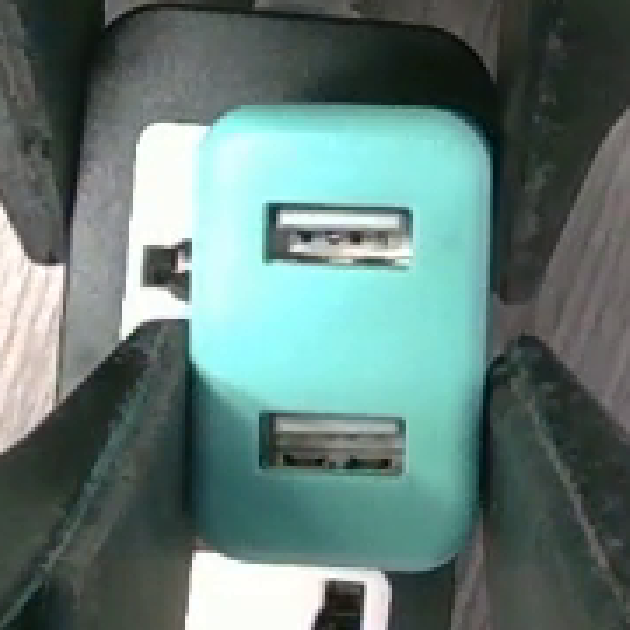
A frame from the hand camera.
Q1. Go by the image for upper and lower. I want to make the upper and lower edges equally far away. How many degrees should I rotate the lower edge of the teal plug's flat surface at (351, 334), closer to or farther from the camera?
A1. turn it closer to the camera by 8°

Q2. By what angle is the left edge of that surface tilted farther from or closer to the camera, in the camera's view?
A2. farther by 2°

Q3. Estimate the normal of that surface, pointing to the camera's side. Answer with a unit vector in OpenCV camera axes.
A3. (-0.05, 0.12, -0.99)

